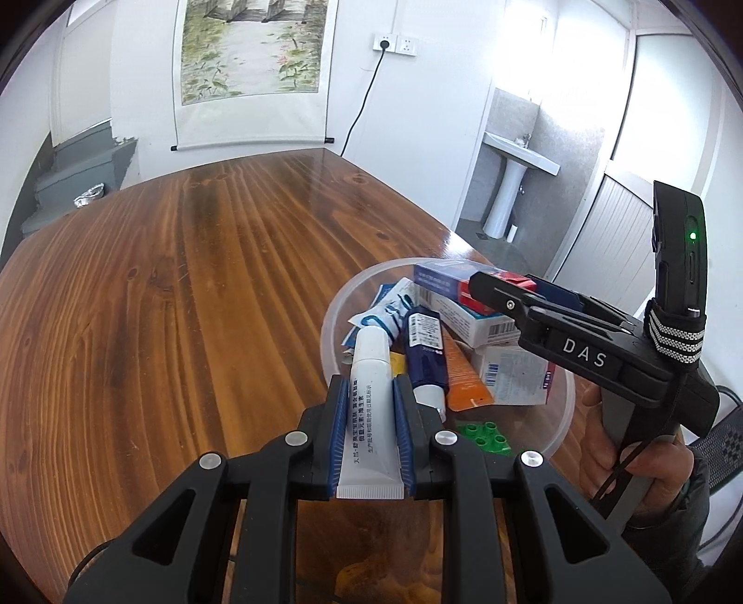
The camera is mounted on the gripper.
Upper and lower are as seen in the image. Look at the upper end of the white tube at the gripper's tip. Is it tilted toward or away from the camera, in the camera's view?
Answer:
away
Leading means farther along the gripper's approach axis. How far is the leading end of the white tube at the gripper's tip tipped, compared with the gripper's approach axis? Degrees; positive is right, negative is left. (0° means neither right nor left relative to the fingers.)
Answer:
1
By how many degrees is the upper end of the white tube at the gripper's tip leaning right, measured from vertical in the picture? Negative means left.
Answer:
0
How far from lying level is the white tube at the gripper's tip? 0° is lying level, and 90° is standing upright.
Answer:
11 degrees
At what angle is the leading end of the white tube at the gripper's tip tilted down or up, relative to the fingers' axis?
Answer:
19 degrees up
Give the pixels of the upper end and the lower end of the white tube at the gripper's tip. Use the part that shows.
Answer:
(x=371, y=325) and (x=372, y=499)
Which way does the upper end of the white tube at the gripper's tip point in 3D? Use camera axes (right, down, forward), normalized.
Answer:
[-0.01, -0.54, 0.84]
